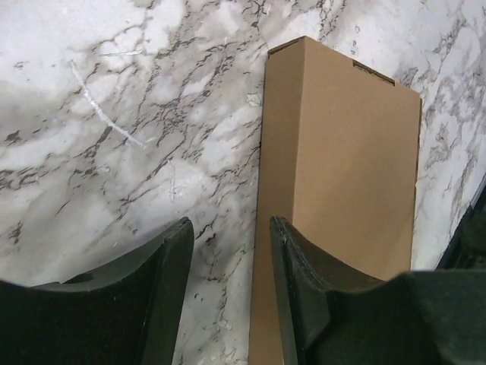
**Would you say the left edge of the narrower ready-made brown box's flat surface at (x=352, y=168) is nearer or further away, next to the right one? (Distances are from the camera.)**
Nearer

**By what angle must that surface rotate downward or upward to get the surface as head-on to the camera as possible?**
Turn it 1° upward

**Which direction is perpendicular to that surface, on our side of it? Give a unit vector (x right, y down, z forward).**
(0.57, 0.04, -0.82)

